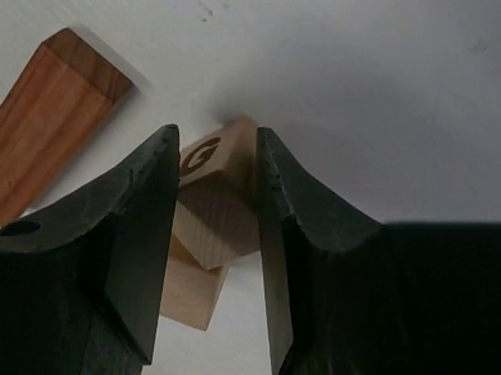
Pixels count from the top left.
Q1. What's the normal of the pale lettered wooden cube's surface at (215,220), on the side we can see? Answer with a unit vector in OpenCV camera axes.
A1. x=-0.26, y=0.60, z=-0.76

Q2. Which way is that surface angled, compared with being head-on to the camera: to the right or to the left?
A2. Left.

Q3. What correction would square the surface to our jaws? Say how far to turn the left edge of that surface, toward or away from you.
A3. Turn it toward me by 16 degrees.

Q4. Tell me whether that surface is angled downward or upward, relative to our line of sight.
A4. Down.

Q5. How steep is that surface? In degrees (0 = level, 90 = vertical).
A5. 2 degrees.

